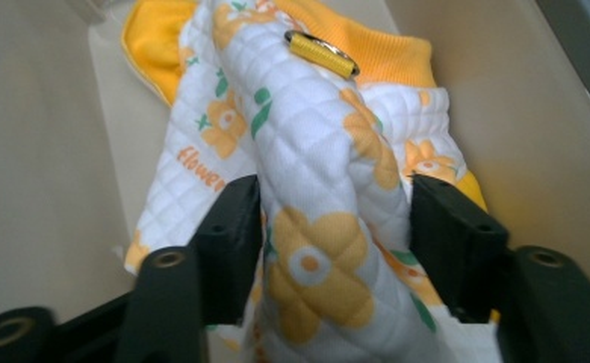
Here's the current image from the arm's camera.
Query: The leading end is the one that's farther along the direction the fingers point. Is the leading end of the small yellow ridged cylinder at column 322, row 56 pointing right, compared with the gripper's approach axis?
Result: no
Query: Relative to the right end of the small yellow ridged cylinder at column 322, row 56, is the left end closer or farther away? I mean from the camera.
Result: farther away
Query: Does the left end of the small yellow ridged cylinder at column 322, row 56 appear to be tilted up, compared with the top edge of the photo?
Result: yes
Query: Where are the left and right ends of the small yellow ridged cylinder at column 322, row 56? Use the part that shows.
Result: column 291, row 40 and column 352, row 72
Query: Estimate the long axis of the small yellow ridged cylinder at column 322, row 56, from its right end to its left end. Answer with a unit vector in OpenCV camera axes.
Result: [-0.86, -0.50, 0.14]
